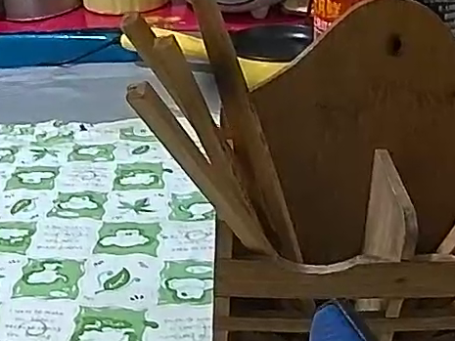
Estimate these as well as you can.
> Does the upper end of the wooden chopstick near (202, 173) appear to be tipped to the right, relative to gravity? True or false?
false
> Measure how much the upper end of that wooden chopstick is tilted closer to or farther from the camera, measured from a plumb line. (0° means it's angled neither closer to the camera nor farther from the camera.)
26° closer
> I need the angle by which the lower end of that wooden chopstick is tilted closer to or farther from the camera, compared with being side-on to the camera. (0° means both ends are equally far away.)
50° farther
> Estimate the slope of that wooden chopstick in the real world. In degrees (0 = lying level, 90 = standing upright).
55°
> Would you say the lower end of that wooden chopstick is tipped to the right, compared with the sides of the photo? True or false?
true
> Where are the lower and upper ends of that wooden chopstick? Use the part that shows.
(271, 261) and (131, 86)
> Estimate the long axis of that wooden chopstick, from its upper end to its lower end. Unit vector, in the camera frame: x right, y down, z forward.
[0.39, 0.53, 0.75]
